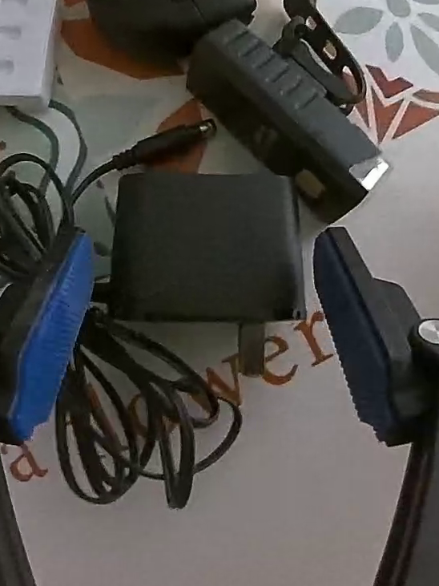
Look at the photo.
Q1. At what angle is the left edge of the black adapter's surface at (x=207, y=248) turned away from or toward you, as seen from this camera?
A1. 4° toward me

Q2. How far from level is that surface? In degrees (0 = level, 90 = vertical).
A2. 8°

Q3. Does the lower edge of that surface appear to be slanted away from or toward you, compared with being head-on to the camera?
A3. toward me

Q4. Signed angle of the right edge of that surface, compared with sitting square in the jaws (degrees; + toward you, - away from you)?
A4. -2

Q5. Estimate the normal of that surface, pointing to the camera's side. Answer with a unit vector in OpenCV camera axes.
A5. x=0.08, y=-0.17, z=-0.98

